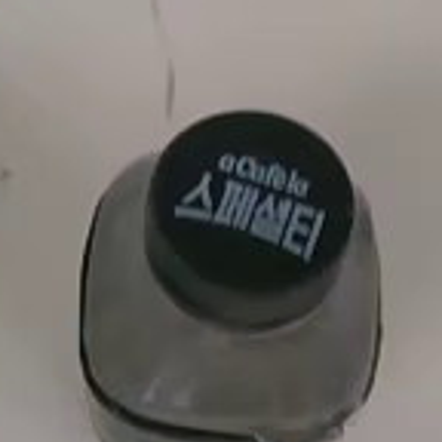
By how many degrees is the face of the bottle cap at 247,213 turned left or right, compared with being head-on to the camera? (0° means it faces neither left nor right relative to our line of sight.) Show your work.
Normal (right, down, forward): x=0.08, y=-0.39, z=-0.92
Result: 6 deg right
